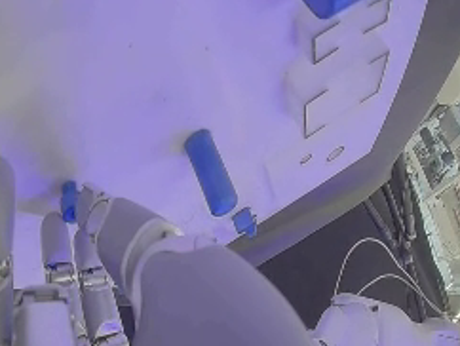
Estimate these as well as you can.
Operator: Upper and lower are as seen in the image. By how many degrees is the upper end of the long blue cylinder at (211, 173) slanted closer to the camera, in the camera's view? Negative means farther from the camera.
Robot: -28
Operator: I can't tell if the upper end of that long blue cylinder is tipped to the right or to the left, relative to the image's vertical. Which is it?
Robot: to the left
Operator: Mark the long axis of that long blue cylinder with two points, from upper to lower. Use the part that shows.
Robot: (193, 135) and (228, 212)
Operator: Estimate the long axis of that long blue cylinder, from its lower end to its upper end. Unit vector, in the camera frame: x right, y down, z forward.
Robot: [-0.45, -0.78, 0.43]
